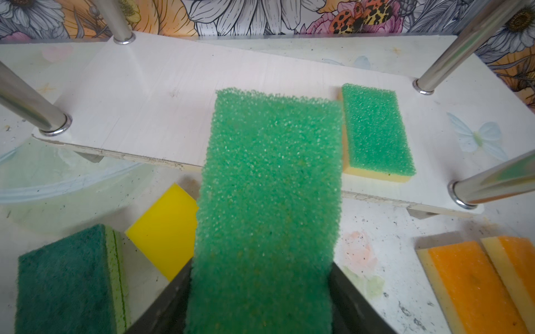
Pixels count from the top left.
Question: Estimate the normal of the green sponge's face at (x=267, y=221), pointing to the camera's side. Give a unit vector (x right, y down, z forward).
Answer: [0.08, -0.20, -0.98]

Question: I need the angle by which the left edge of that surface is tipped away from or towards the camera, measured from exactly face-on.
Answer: Towards by 5°

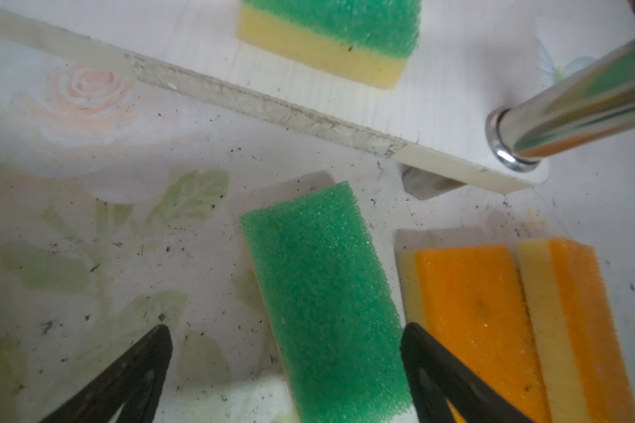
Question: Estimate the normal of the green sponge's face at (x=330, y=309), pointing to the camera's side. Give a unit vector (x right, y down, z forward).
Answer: [0.29, -0.21, -0.93]

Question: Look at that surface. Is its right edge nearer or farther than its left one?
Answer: Farther

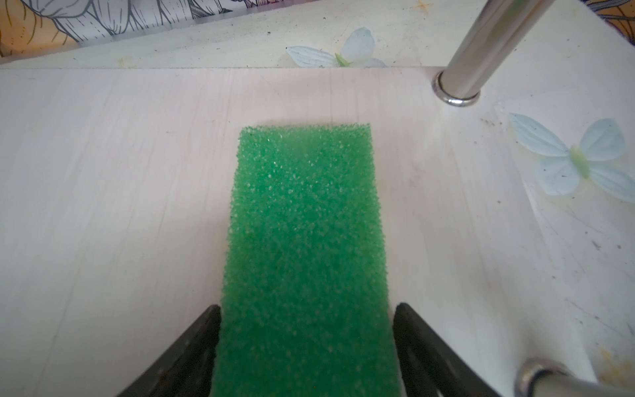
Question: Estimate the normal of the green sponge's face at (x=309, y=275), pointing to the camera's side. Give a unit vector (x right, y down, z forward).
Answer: [0.02, -0.36, -0.93]

